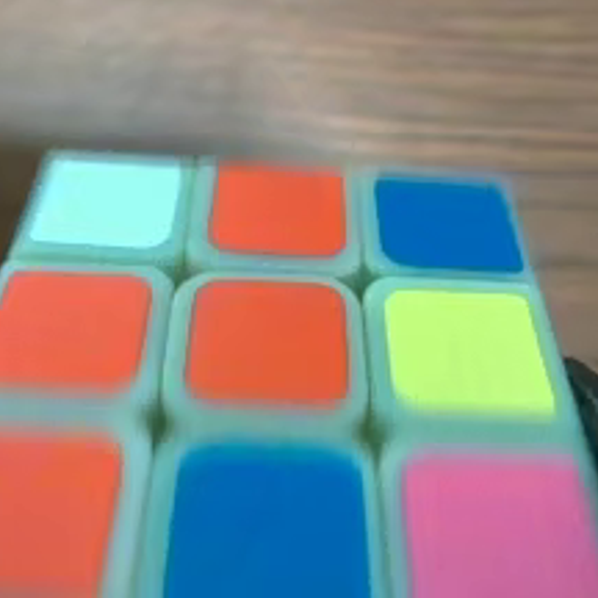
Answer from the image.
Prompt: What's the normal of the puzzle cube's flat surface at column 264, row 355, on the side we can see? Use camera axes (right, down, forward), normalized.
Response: [0.08, -0.67, -0.74]

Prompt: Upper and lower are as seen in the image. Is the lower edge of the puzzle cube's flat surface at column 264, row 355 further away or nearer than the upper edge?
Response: nearer

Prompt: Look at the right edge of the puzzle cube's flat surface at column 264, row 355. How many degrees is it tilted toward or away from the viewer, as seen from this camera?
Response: away from the viewer by 4 deg

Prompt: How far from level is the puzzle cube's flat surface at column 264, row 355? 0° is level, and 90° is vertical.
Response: 63 deg

